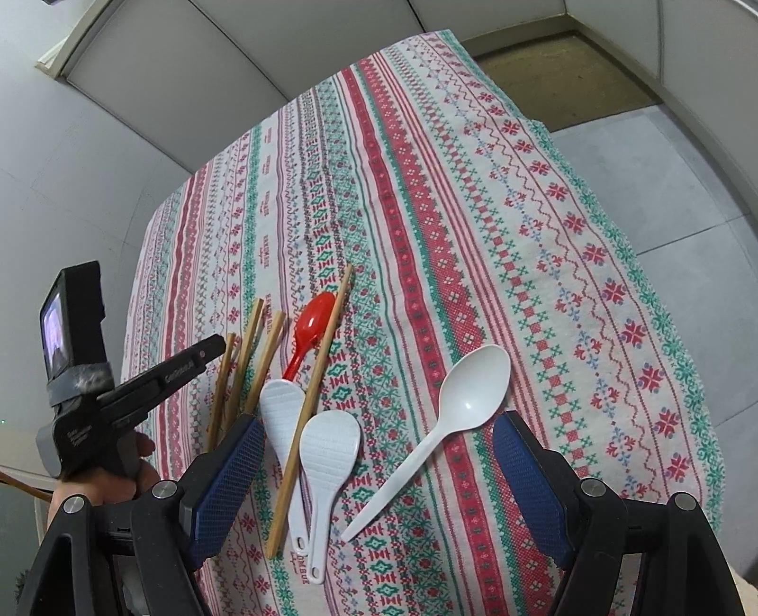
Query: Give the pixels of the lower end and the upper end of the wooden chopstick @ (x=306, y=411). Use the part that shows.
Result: (x=269, y=558) and (x=351, y=264)
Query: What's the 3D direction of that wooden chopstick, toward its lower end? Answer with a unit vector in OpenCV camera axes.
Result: x=-0.26, y=0.93, z=-0.25
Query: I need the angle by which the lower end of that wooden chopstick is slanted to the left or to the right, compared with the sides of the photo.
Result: 16 degrees to the left.
